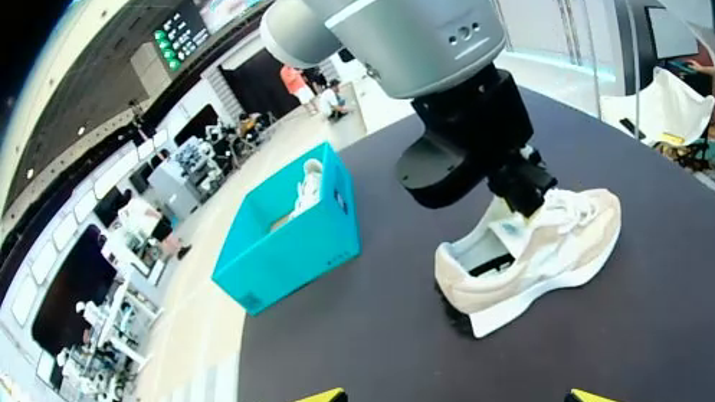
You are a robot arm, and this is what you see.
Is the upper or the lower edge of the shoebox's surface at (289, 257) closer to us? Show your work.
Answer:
Normal (right, down, forward): (0.10, 0.48, -0.87)
Result: Upper
